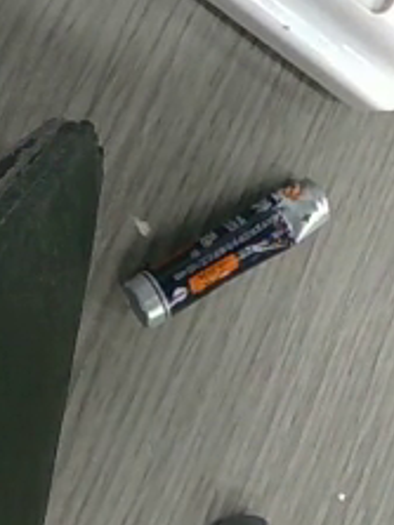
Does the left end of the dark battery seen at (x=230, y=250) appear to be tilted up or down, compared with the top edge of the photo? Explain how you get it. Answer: Ends: left (x=132, y=308); right (x=324, y=194)
Result: Down
